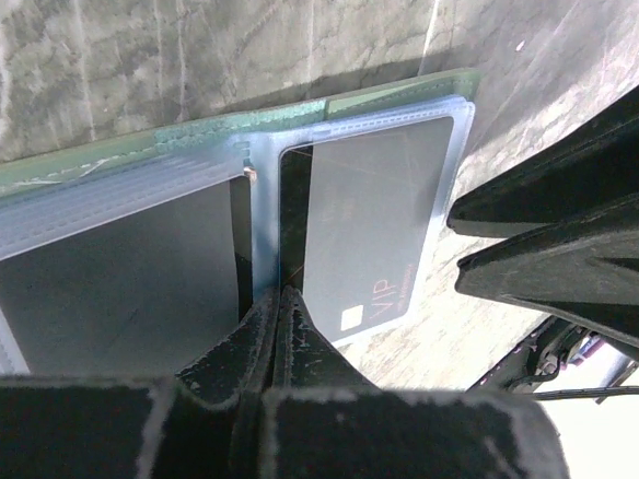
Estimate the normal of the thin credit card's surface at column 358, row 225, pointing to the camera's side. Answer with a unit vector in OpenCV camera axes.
x=0.55, y=0.50, z=-0.66

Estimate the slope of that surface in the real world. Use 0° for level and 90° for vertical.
3 degrees

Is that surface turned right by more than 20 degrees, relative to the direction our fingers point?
yep

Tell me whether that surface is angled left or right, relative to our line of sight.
right

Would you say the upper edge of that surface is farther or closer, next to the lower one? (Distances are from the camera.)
closer

